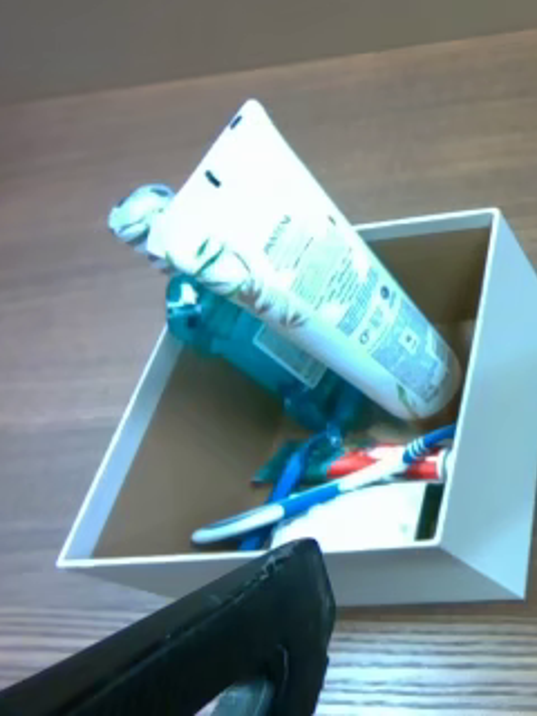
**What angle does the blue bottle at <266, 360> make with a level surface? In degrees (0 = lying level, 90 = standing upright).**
86 degrees.

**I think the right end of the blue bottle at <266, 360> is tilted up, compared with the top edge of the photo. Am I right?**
No.

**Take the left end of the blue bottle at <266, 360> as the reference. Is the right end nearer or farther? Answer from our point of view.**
Farther.

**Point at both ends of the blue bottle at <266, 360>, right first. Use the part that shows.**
<361, 423> and <159, 290>

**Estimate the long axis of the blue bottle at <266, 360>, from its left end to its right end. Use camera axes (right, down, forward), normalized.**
(0.61, 0.47, 0.63)

